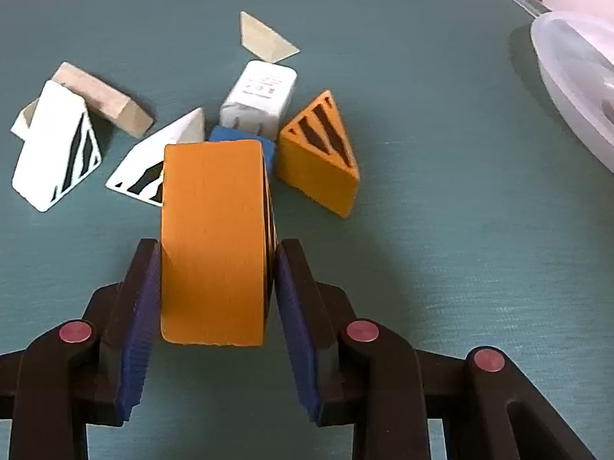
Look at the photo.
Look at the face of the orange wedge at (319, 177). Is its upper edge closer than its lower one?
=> Yes.
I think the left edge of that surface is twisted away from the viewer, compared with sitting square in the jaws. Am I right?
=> Yes.
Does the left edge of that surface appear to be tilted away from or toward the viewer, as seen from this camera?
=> Away from the viewer.
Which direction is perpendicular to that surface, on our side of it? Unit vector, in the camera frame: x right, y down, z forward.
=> [-0.55, 0.64, -0.54]
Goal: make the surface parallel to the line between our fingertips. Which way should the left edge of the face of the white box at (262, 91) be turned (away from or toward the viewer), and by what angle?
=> Turn it 1° away from the viewer.
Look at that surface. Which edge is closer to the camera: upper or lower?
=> The lower edge.
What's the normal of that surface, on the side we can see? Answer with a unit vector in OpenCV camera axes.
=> [0.19, -0.55, -0.81]
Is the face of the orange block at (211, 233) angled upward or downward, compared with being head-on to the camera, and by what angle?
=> 0°.
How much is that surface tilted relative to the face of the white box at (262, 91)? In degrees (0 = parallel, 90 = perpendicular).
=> 39°.
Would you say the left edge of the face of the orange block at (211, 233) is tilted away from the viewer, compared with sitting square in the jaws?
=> Yes.
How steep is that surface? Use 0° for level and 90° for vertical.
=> 37°.
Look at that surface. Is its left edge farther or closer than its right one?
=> Farther.
